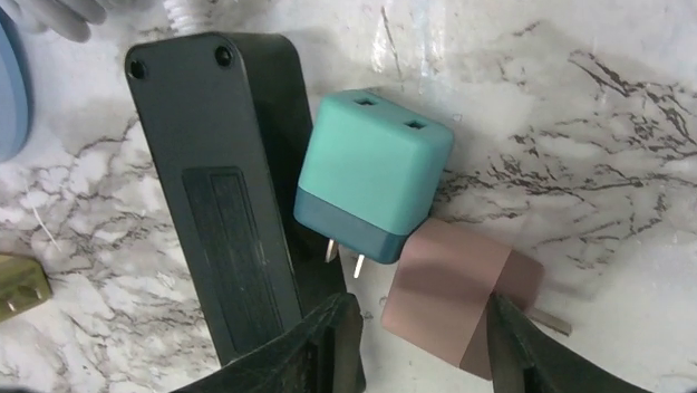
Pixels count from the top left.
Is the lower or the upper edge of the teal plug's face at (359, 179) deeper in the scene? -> lower
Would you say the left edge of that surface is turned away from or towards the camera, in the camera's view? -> away
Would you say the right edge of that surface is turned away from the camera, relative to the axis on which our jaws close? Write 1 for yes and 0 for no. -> 0
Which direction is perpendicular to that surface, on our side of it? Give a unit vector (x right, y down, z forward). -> (-0.44, 0.24, -0.87)
